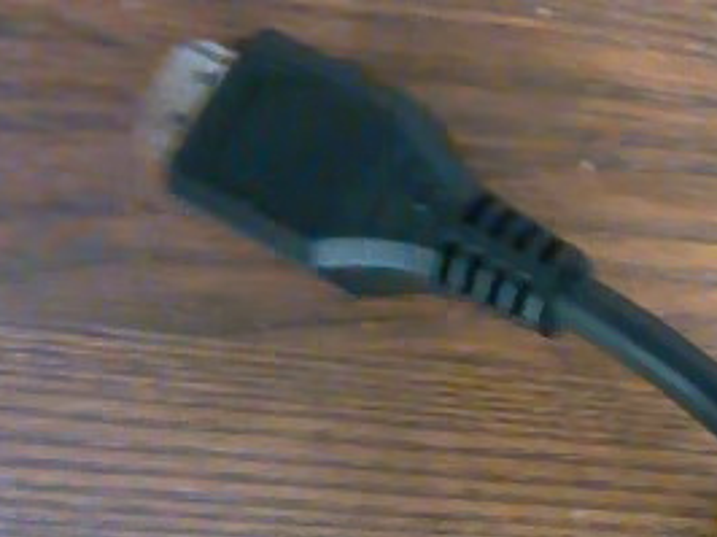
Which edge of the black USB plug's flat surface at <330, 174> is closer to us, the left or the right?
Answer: The right edge.
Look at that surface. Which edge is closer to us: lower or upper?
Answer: The lower edge.
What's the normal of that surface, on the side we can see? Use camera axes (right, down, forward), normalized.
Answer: [-0.28, -0.25, -0.93]
